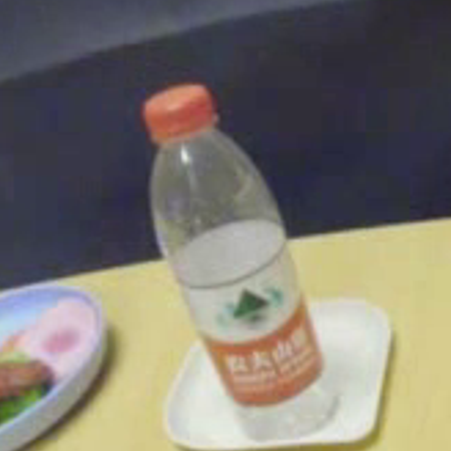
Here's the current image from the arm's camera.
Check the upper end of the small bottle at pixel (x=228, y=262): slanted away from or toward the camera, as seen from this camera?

Toward the camera.

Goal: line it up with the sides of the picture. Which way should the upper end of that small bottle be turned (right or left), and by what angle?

Turn it 20° right.

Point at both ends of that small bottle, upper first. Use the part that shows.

(x=171, y=87) and (x=296, y=436)

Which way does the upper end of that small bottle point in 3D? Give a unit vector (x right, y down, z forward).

(-0.29, -0.91, -0.30)

